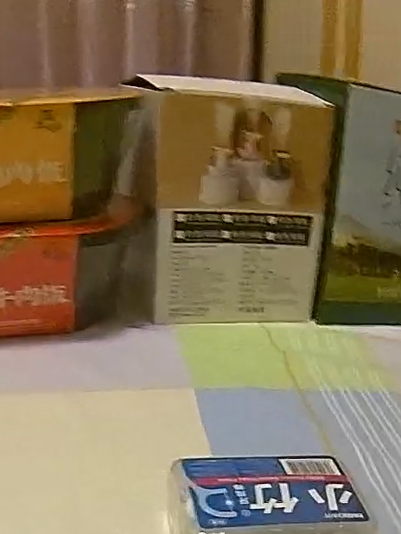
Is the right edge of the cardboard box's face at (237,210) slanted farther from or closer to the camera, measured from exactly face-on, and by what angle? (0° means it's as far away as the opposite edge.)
farther from the camera by 20°
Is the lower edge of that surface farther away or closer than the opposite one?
farther away
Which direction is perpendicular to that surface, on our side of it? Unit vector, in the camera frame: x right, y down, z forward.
x=0.29, y=0.31, z=-0.91
